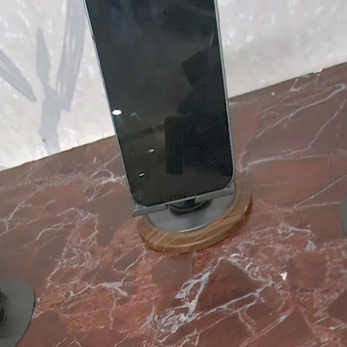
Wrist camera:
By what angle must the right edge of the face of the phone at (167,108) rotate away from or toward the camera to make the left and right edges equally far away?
Turn it 6° away from the camera.

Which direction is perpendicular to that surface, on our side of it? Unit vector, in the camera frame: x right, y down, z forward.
[-0.10, 0.19, -0.98]

